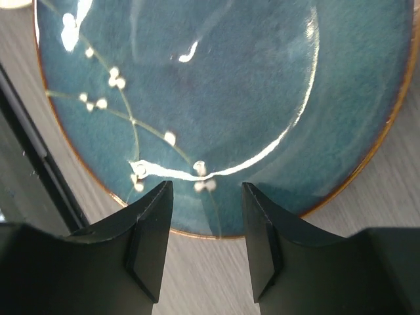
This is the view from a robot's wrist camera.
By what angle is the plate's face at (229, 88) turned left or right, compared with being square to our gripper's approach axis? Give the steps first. Normal (right, down, forward): x=-0.39, y=0.26, z=-0.88
Fingers: x=0.01, y=-0.77, z=0.64
Result: 27 deg left.
